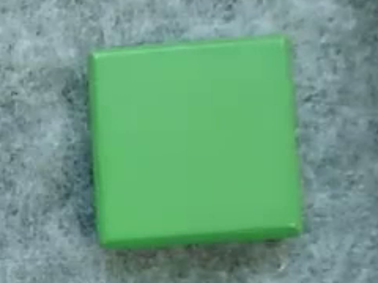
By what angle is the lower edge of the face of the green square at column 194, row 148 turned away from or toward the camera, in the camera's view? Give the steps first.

Normal (right, down, forward): [0.07, -0.22, -0.97]
Result: Toward by 12°.

